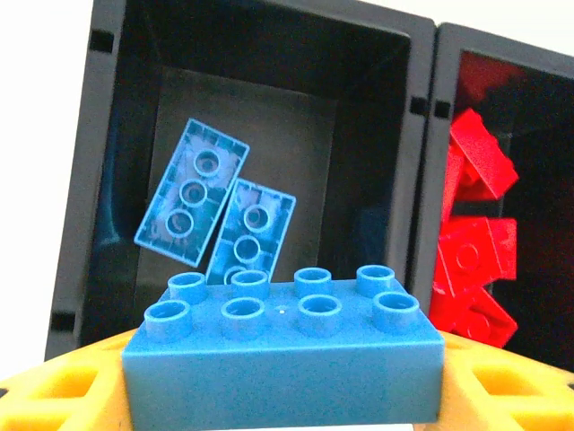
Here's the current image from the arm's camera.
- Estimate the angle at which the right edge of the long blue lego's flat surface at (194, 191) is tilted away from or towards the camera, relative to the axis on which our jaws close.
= Away by 11°.
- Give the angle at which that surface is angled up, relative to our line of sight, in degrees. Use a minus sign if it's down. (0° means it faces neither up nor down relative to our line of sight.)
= 3
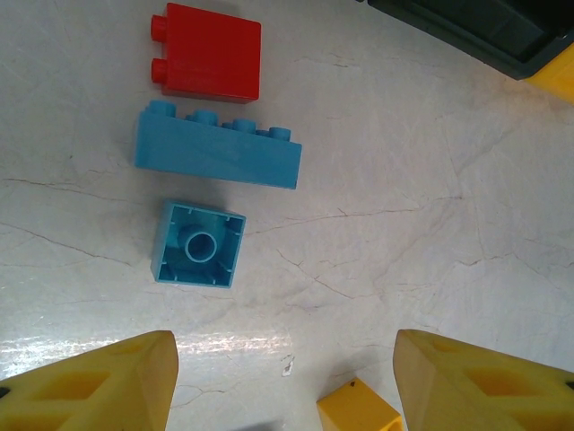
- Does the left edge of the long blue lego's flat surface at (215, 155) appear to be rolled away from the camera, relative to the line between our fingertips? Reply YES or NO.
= NO
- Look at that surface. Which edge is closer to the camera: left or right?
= Left.
